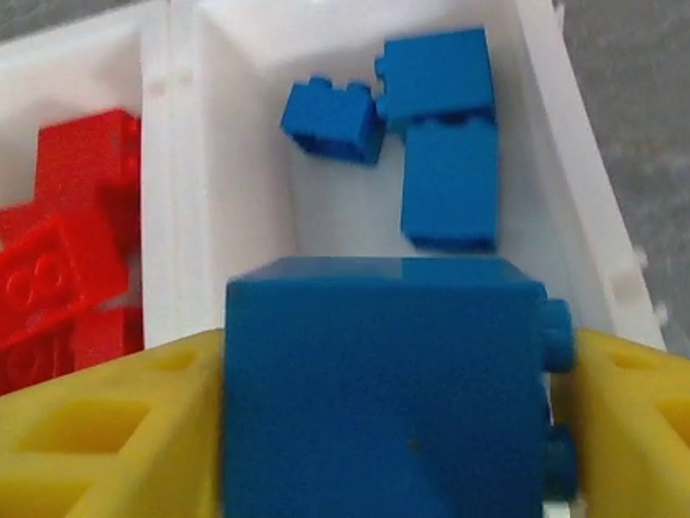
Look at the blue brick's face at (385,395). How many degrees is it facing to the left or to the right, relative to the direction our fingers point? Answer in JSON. {"direction": "left", "degrees": 2}
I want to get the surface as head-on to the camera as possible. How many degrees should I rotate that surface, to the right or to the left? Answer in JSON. {"turn": "right", "degrees": 3}
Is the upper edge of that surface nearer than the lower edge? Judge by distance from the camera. Yes.
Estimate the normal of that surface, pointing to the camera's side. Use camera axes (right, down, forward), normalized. x=-0.11, y=0.15, z=-0.98
